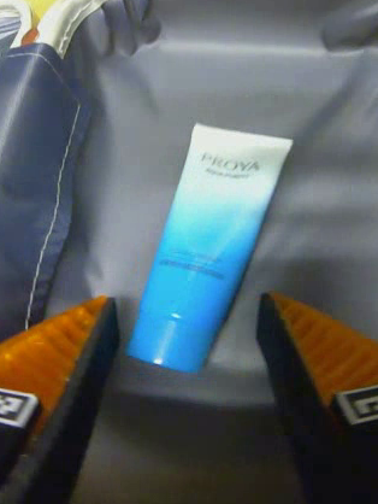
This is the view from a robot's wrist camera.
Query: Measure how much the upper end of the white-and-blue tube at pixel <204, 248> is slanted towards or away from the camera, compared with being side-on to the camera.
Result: Away by 14°.
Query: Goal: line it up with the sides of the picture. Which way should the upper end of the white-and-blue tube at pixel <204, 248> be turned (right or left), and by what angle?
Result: Turn it left by 18°.
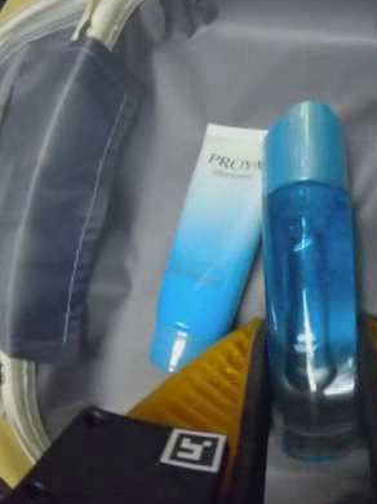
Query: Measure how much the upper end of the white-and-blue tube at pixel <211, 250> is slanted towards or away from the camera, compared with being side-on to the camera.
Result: Away by 5°.
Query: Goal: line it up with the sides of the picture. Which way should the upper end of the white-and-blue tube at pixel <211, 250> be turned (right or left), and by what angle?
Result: Turn it left by 14°.
